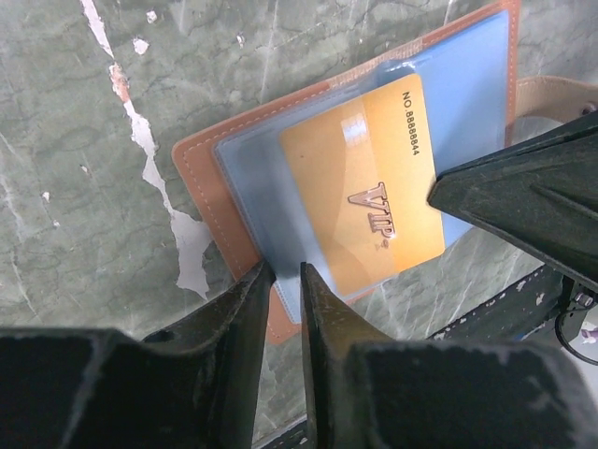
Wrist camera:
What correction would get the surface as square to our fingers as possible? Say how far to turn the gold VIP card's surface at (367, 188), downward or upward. Turn it 20 degrees down.
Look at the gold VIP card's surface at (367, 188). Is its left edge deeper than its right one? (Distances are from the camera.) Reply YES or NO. NO
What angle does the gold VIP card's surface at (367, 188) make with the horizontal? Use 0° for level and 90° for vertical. 15 degrees.
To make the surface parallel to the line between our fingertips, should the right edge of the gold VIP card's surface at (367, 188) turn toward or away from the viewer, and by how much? Turn it 14 degrees toward the viewer.
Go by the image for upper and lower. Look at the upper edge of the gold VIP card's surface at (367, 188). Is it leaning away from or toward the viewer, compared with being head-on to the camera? Toward.
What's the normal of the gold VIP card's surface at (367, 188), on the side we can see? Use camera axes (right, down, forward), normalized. (0.23, 0.48, -0.85)
